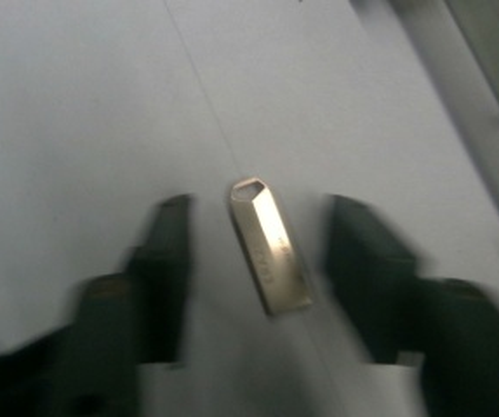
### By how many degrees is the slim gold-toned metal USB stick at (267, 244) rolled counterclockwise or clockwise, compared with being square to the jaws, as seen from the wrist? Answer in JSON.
{"direction": "CCW", "degrees": 20}

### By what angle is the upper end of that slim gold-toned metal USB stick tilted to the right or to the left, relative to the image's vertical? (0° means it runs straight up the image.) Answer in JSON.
{"direction": "left", "degrees": 19}

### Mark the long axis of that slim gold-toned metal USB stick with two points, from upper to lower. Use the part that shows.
(245, 179) and (290, 312)

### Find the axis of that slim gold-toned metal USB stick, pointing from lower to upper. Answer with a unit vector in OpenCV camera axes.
x=-0.32, y=-0.94, z=0.11

